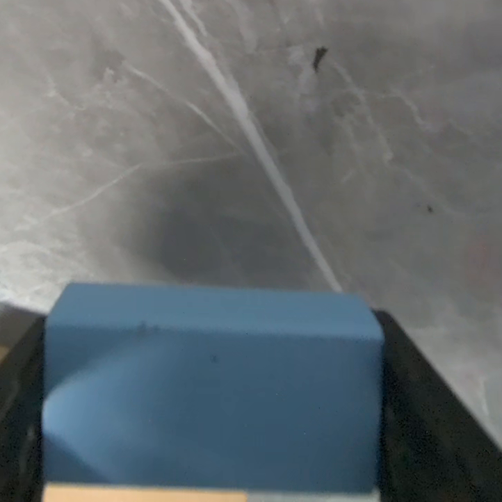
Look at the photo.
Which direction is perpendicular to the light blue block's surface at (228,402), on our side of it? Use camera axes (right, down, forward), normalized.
x=0.16, y=0.24, z=-0.96
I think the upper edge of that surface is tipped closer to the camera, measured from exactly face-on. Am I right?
yes
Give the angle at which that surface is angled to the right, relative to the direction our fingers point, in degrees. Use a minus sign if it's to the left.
2
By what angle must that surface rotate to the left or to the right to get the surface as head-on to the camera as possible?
turn it 7 deg left
